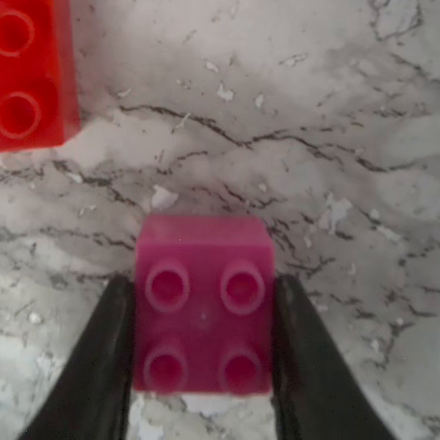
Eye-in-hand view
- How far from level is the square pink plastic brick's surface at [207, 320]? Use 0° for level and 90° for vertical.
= 7°
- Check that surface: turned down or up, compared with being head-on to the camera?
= down
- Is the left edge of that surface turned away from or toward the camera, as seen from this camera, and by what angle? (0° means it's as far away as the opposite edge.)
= 3° toward
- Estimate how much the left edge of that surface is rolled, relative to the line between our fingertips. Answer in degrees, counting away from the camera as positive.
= -1
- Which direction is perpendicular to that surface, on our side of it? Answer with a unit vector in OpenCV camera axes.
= (0.09, 0.20, -0.98)
